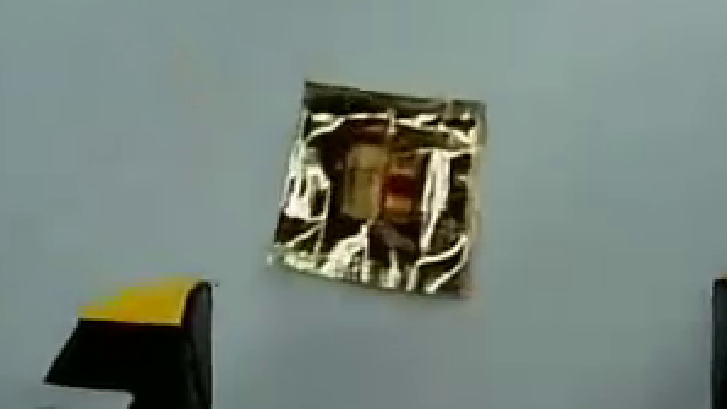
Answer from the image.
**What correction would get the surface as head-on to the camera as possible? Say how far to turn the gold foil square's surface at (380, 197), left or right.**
turn it 9° right

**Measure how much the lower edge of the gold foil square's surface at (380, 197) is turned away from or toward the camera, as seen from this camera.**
15° toward the camera

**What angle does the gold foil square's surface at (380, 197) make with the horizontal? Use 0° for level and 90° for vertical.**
1°

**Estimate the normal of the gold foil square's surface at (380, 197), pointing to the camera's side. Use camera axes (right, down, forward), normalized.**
[-0.19, -0.24, -0.95]

